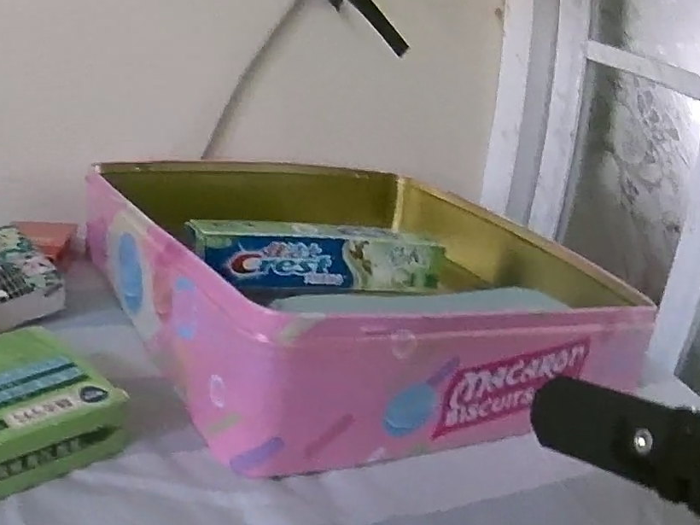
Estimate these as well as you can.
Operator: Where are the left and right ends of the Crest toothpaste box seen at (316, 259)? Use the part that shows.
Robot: (186, 253) and (444, 270)
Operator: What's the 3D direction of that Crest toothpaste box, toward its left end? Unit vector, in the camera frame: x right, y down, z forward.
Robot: x=-0.88, y=-0.04, z=-0.48
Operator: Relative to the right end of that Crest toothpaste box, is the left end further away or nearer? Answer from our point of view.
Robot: nearer
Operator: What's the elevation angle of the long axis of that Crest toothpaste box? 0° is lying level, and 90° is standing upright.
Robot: 1 degree
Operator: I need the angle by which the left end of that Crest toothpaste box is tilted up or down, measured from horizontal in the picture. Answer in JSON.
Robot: {"direction": "up", "degrees": 4}
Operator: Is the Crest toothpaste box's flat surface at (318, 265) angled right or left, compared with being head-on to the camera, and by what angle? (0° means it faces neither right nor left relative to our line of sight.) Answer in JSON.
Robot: {"direction": "right", "degrees": 26}
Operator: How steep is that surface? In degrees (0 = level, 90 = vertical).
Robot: 84 degrees
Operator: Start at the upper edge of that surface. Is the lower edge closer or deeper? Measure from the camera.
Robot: deeper
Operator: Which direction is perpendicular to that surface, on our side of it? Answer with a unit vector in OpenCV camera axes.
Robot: x=0.47, y=0.26, z=-0.85
